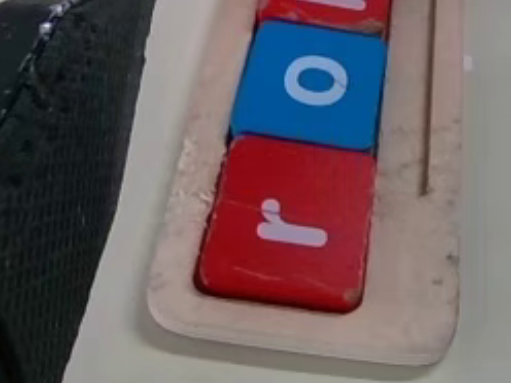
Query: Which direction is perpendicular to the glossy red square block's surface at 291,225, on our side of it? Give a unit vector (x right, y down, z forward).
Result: [0.00, -0.42, -0.91]
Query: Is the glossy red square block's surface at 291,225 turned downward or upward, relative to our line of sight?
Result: up
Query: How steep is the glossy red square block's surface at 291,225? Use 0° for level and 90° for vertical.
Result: 3°
